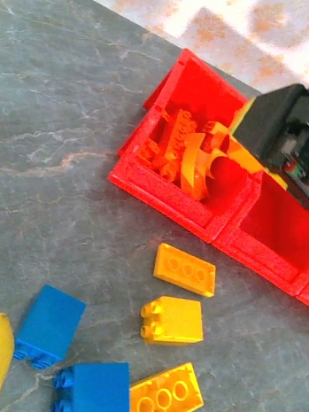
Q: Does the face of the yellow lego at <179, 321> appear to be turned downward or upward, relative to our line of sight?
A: up
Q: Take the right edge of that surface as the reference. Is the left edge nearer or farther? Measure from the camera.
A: nearer
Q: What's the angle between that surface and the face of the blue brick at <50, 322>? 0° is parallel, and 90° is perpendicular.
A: 2°
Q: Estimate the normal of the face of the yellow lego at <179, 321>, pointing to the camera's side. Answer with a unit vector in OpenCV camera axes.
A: x=0.50, y=-0.43, z=-0.75
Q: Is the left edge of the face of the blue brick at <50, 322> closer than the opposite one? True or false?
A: true
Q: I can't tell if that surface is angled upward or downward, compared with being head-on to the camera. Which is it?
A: up
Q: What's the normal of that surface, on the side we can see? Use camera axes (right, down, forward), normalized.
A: x=0.51, y=-0.46, z=-0.73
